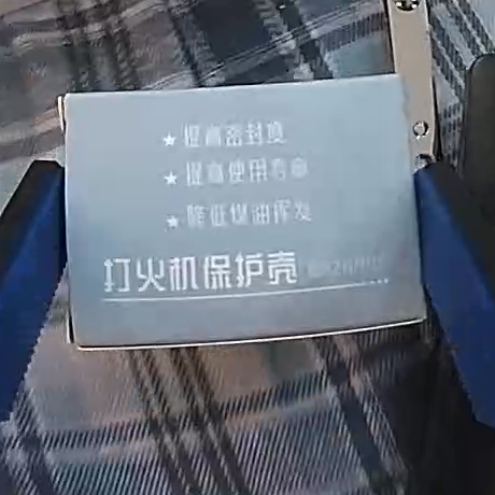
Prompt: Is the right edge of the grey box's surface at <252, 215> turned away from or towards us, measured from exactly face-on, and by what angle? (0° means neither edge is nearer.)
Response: 4 degrees away

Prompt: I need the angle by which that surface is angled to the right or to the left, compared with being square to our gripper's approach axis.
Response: 3 degrees right

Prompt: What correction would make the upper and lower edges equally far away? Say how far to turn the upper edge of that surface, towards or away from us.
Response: turn it 6 degrees towards us

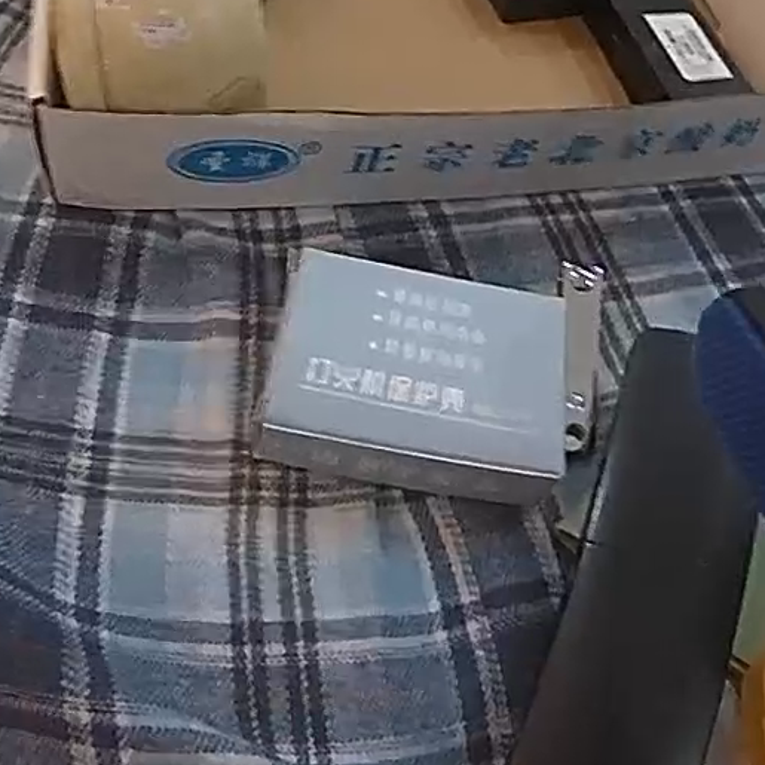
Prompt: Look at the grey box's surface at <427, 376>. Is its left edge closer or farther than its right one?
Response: closer

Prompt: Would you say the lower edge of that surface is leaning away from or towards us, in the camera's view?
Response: towards

